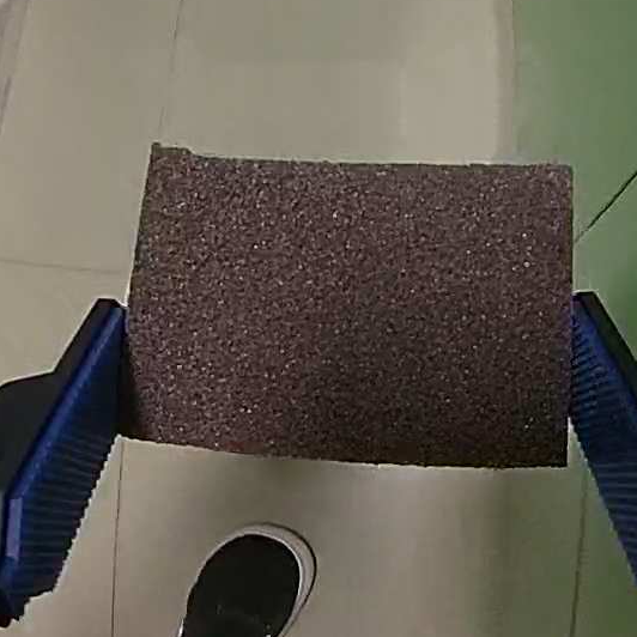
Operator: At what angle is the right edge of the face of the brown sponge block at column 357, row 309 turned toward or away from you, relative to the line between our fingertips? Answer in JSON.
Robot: {"direction": "toward", "degrees": 6}
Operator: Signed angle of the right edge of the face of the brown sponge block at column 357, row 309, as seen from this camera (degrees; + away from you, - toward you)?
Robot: -4
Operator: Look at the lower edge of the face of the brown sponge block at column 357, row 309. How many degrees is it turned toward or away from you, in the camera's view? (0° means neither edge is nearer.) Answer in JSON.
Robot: {"direction": "toward", "degrees": 4}
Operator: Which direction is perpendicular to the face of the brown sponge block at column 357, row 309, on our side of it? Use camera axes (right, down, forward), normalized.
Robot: [-0.12, -0.07, -0.99]
